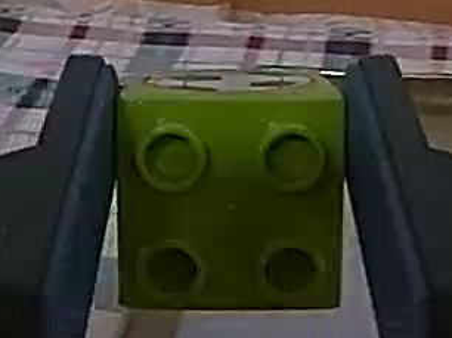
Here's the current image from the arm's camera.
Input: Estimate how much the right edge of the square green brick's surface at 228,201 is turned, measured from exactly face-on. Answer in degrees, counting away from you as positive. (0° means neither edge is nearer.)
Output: -1
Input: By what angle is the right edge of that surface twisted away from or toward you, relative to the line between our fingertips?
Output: 1 degree toward me
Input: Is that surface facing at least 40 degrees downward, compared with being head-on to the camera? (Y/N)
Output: N
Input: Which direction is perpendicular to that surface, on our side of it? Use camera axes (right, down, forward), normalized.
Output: [-0.02, 0.34, -0.94]
